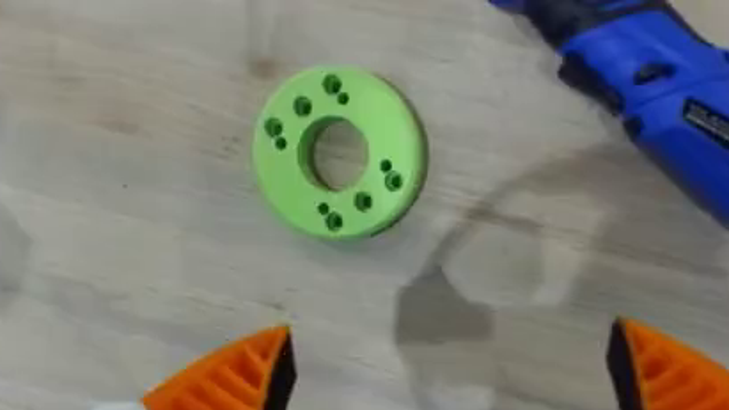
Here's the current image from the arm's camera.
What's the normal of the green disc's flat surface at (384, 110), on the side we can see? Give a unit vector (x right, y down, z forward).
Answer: [-0.26, 0.01, -0.97]
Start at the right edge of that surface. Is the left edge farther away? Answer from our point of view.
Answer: Yes
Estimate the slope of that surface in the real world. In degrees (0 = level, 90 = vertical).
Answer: 0 deg
